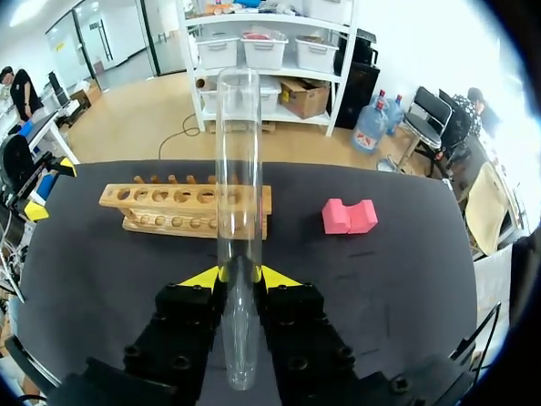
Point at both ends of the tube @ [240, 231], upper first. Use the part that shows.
[240, 68] and [242, 390]

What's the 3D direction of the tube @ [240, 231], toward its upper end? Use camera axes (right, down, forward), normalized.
x=-0.01, y=-1.00, z=0.03

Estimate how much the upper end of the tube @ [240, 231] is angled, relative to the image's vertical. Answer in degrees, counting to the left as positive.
0

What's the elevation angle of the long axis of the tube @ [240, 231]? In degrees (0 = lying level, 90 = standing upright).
30 degrees

